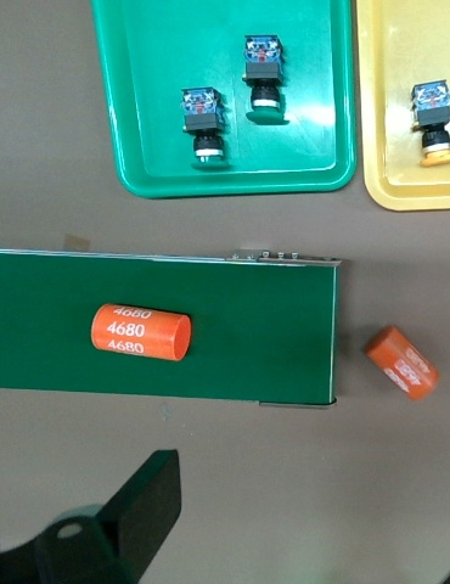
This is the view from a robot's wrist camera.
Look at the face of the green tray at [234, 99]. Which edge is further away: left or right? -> the left edge
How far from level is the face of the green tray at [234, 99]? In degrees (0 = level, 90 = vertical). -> 0°
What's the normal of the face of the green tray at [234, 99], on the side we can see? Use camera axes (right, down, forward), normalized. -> x=-0.28, y=0.24, z=-0.93
